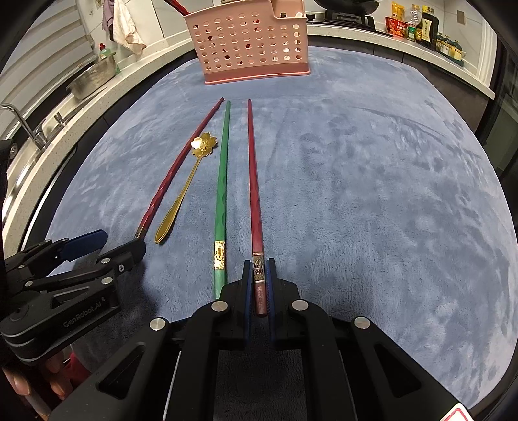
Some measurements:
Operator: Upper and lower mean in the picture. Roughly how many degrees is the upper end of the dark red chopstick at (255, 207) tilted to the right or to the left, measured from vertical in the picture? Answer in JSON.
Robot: {"direction": "left", "degrees": 3}
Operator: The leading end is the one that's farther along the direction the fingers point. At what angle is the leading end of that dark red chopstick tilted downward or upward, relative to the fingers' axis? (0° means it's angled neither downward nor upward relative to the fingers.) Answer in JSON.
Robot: {"direction": "up", "degrees": 44}
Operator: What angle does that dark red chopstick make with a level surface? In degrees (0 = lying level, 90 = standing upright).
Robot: 2 degrees
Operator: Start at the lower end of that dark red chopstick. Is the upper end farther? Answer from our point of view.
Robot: Yes
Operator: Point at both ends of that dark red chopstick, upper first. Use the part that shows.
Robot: (249, 99) and (261, 316)
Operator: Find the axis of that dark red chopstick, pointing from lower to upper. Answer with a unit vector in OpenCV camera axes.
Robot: (-0.06, -0.83, 0.55)
